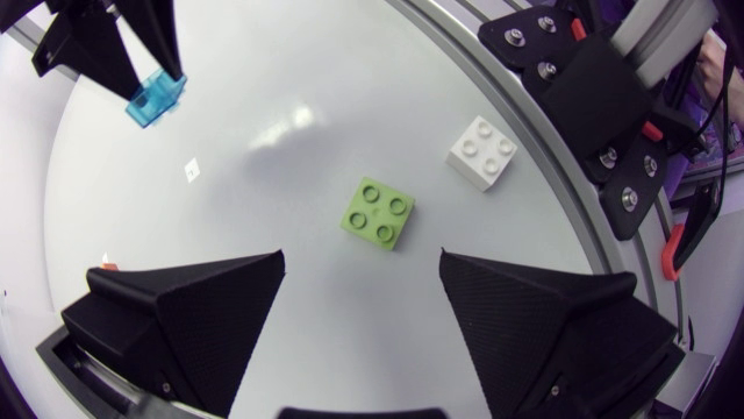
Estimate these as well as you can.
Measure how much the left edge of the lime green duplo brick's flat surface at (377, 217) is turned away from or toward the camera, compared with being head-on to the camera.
Away from the camera by 7 deg
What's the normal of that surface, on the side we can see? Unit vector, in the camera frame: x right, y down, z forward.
x=-0.14, y=-0.10, z=-0.98
